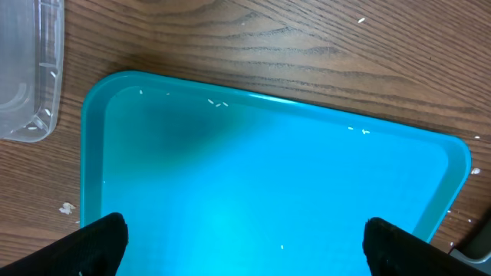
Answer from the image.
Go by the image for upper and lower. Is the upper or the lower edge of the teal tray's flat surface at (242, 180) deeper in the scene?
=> The lower edge
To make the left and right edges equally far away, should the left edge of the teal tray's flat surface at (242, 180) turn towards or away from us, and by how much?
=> Turn it 6 deg away from us
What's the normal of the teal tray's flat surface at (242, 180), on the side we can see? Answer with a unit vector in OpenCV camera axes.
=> (0.10, 0.34, -0.93)
